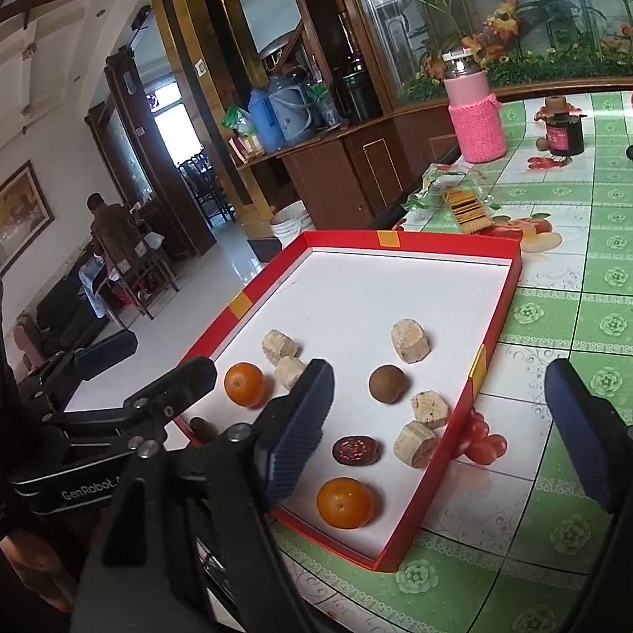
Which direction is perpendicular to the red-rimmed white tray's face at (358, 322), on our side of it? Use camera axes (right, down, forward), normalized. x=-0.43, y=-0.69, z=-0.58
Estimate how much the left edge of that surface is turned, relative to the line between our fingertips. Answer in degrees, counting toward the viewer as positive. -13
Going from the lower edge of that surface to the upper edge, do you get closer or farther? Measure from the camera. Farther.
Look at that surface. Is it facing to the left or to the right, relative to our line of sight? To the left.
